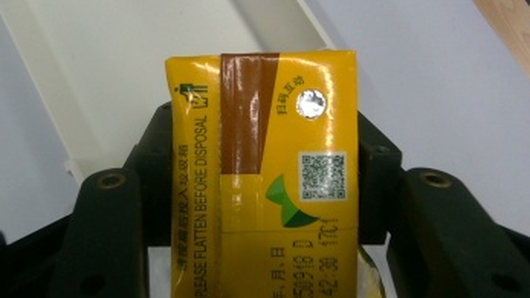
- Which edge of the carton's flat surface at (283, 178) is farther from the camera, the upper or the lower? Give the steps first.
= Normal (right, down, forward): (0.09, 0.09, -0.99)
Result: lower
